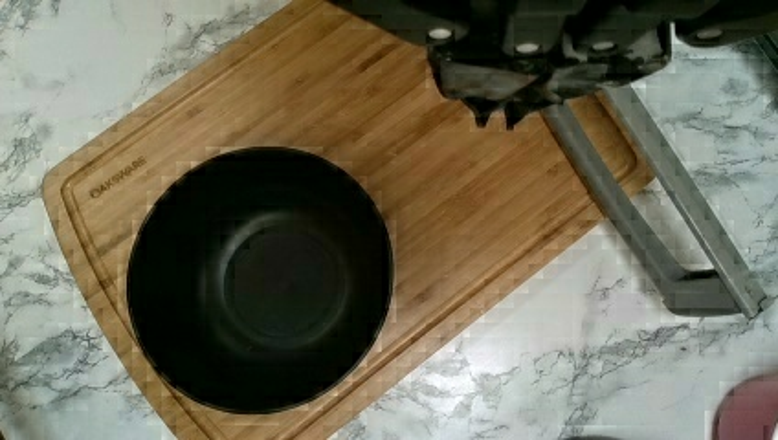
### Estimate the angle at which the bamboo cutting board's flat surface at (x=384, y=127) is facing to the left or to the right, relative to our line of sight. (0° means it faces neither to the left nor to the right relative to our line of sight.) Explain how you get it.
Normal (right, down, forward): [-0.05, -0.21, -0.98]
Result: Left by 4 degrees

